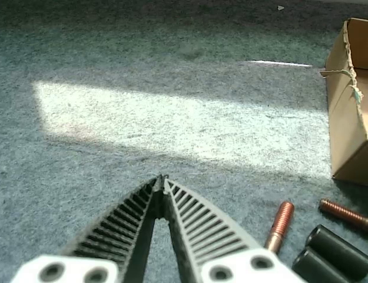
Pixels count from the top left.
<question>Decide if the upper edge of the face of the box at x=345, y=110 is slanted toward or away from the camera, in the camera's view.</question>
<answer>Away.</answer>
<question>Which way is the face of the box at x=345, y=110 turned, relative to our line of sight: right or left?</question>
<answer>Left.</answer>
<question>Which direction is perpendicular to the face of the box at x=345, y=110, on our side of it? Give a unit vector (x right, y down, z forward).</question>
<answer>x=-0.97, y=-0.17, z=0.18</answer>
